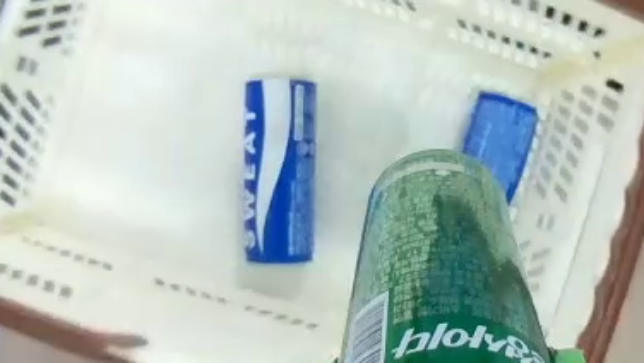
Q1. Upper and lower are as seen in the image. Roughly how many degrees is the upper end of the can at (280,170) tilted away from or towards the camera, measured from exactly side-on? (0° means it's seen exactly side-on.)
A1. Towards the camera by 1 degree

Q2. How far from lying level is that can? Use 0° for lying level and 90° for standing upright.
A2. 1 degree

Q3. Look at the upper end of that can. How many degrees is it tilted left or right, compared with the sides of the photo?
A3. Right by 1 degree

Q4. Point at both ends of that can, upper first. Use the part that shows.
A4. (282,77) and (279,262)

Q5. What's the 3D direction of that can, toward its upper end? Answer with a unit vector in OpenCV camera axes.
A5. [0.02, -1.00, -0.04]

